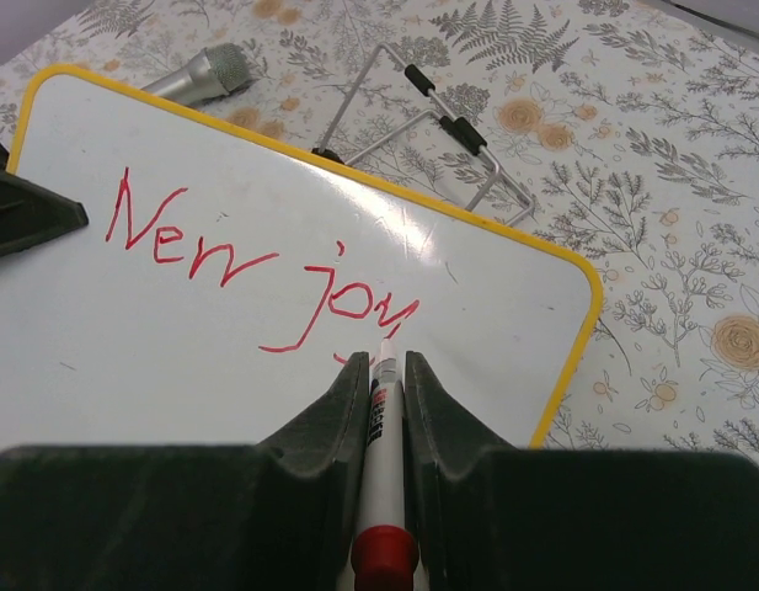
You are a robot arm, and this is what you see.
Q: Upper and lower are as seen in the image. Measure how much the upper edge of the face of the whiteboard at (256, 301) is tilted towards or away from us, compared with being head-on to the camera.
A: towards by 5 degrees
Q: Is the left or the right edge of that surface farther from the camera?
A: left
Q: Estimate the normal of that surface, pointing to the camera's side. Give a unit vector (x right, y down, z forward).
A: [-0.14, 0.07, -0.99]
